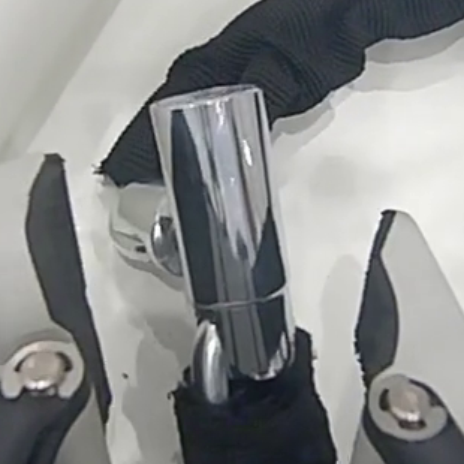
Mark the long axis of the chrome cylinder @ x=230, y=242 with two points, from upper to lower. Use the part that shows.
x=206, y=90 and x=254, y=394
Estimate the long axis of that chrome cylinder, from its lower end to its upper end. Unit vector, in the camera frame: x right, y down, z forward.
x=-0.16, y=-0.99, z=-0.01
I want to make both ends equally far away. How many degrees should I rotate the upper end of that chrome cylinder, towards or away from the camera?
turn it 1° away from the camera
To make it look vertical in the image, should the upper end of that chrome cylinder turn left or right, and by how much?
turn it 9° right
